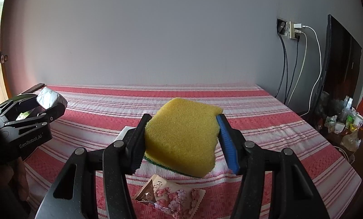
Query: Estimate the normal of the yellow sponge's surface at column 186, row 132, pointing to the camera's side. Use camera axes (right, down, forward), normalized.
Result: [0.13, -0.72, -0.68]
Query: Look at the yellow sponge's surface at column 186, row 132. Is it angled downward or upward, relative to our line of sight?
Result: Up.
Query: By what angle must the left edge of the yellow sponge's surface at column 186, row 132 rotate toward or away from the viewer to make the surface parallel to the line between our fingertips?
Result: Turn it 8 degrees away from the viewer.
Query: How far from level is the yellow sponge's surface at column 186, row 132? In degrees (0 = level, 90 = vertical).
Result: 15 degrees.
